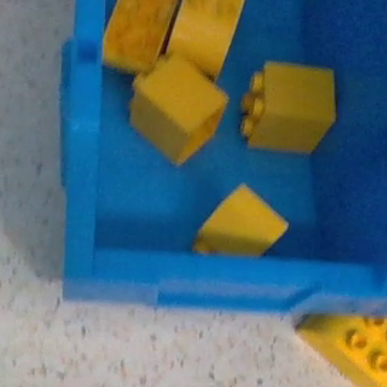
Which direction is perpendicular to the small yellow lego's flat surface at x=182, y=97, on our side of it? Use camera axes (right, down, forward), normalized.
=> (0.18, -0.46, -0.87)
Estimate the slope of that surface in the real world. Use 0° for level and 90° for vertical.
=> 2 deg.
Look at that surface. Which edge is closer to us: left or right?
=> The left edge.
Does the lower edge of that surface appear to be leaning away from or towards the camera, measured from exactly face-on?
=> Towards the camera.
